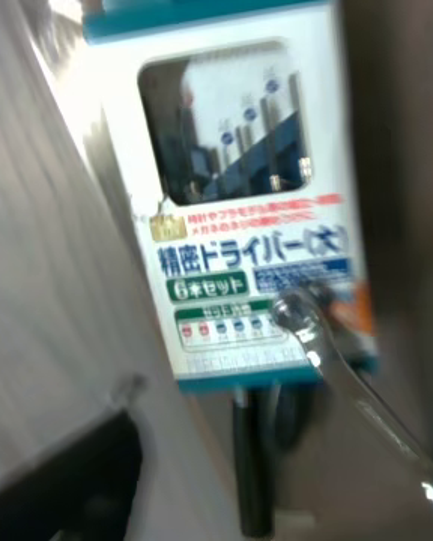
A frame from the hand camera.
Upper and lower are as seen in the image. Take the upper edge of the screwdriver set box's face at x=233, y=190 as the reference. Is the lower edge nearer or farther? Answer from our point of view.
Farther
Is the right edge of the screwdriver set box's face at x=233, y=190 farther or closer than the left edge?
Closer
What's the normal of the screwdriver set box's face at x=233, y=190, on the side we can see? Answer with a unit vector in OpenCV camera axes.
(-0.22, 0.31, -0.93)
